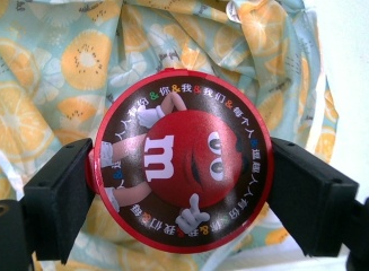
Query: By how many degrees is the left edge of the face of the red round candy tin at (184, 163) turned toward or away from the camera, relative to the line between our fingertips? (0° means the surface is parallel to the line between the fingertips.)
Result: Toward the camera by 2 deg
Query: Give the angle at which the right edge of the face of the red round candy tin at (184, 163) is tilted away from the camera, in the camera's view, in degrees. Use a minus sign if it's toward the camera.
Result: 9
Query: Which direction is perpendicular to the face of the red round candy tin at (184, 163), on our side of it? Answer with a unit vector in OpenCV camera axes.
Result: x=0.16, y=0.01, z=-0.99
